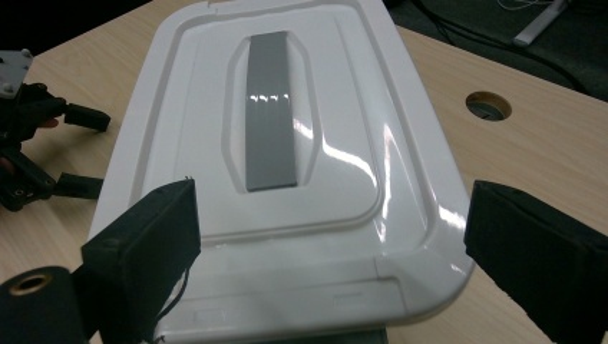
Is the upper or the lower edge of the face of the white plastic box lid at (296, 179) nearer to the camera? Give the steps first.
Normal (right, down, forward): (-0.10, -0.56, -0.83)
Result: Lower
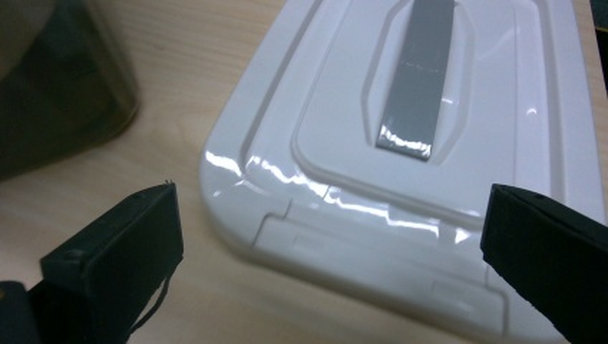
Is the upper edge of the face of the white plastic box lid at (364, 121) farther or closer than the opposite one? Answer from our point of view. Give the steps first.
Normal (right, down, forward): (0.05, -0.48, -0.88)
Result: Farther
